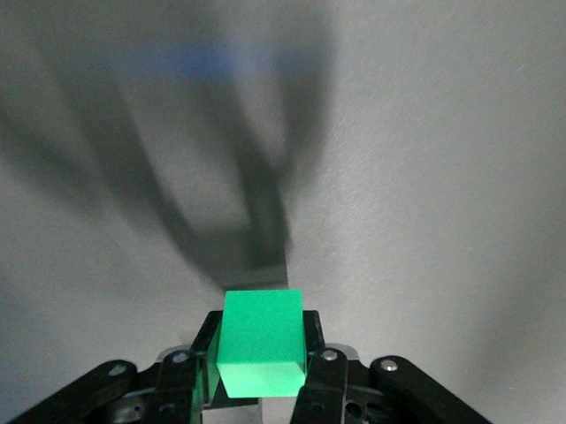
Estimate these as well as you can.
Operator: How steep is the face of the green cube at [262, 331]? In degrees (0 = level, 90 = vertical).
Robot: 83 degrees
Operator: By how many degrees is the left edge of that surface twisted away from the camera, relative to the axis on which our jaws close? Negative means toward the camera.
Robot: -1
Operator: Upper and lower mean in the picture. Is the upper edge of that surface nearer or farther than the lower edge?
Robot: farther
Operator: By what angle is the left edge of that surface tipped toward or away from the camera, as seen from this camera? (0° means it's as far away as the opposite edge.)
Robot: 4 degrees away
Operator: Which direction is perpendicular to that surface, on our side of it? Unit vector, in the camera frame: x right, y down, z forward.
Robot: [-0.01, -0.72, -0.69]
